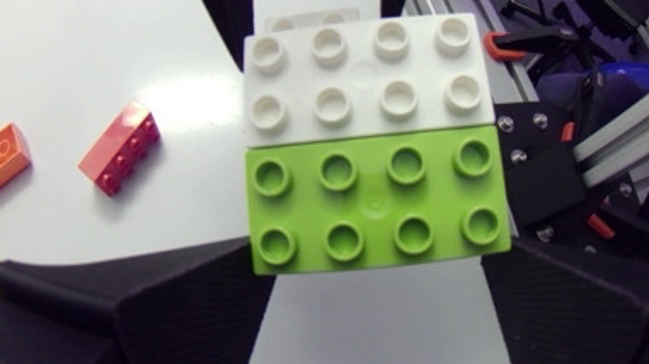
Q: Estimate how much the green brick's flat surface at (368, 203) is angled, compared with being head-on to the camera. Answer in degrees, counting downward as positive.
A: -2
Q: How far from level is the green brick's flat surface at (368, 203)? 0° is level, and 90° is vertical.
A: 24 degrees.
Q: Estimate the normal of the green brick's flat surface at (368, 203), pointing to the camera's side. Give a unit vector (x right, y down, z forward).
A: (-0.15, -0.09, -0.98)
